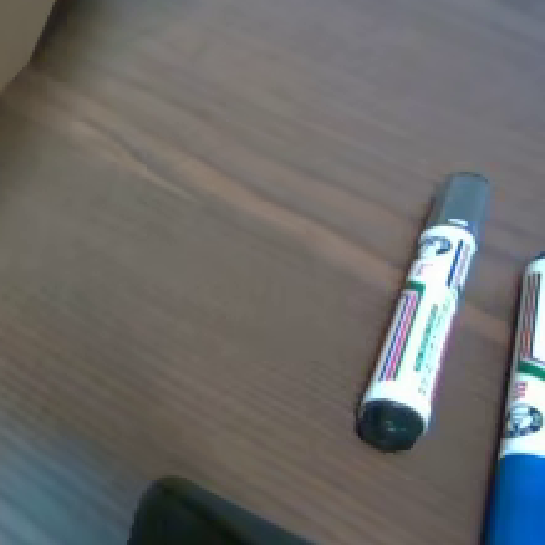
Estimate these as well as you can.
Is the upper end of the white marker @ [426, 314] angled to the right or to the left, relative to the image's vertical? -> to the right
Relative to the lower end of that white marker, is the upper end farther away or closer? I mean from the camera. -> farther away
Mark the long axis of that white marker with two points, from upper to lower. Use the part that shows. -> [473, 174] and [382, 450]
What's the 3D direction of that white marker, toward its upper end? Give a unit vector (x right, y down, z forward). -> (0.26, -0.59, 0.77)
